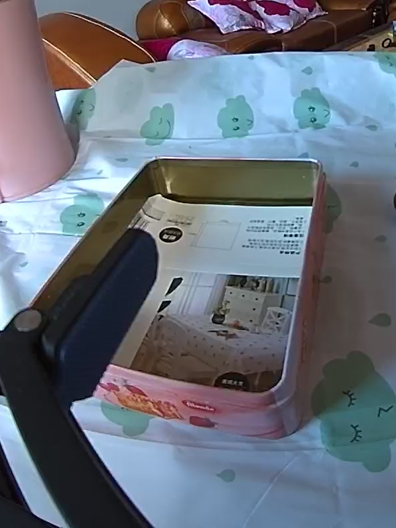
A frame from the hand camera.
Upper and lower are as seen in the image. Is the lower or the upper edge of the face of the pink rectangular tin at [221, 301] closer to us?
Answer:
The lower edge.
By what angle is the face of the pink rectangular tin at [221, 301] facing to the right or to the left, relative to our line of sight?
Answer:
To the left by 14 degrees.
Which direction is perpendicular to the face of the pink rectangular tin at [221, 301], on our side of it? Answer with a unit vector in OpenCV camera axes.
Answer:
x=-0.20, y=-0.72, z=-0.66
